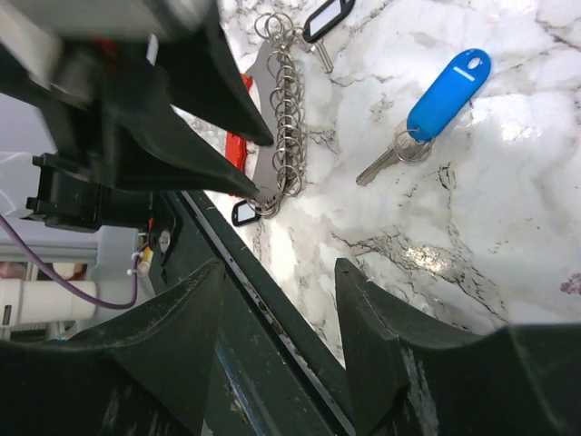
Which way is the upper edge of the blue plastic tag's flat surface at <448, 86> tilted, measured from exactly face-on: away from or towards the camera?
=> Away.
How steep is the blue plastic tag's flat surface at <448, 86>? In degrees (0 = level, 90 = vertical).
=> 8 deg.
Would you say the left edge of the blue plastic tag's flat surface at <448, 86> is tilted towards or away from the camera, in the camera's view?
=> Away.
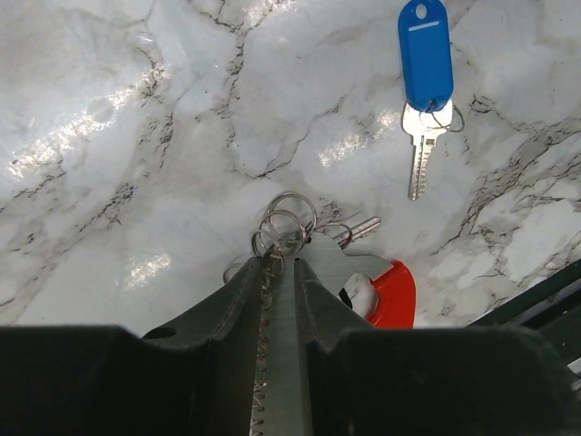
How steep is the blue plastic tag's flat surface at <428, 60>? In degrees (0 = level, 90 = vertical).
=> 5 deg.
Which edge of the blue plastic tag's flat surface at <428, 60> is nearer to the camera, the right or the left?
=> Left.
